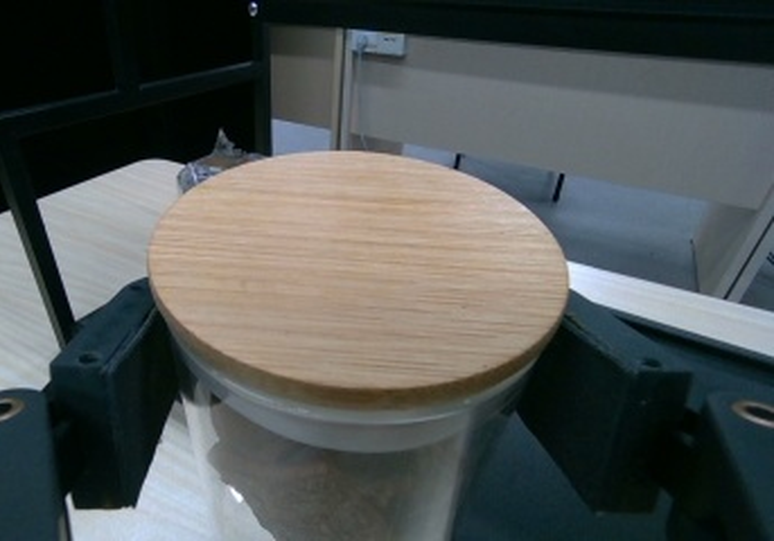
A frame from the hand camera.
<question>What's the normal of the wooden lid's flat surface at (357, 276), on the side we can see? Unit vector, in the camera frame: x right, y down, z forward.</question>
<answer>[0.13, -0.76, -0.64]</answer>
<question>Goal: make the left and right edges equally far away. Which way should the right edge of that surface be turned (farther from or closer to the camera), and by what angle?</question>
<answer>Turn it 8° closer to the camera.</answer>
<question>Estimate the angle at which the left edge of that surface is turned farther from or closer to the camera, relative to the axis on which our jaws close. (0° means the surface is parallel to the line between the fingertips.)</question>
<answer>0°.</answer>
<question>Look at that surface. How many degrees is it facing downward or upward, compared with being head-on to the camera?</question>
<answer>49° upward.</answer>
